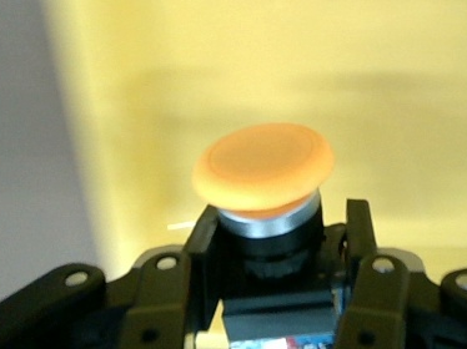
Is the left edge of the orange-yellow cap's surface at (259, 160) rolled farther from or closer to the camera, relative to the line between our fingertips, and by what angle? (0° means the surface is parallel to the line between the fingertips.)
farther by 5 degrees

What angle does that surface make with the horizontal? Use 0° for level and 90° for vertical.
88 degrees

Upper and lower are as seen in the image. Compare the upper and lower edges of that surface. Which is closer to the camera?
lower

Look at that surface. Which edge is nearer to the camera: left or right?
right

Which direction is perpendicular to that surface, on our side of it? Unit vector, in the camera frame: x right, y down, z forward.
[-0.20, -0.78, -0.60]

